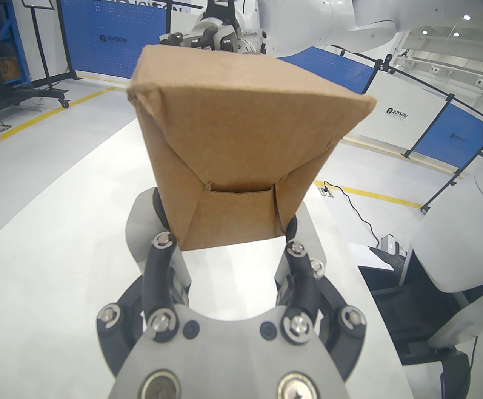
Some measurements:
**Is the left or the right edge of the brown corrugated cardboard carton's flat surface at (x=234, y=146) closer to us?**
the left edge

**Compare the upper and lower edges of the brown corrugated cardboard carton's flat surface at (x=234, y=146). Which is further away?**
the lower edge

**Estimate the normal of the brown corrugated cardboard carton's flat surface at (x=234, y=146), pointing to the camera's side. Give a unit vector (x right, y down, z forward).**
[0.21, 0.72, -0.67]

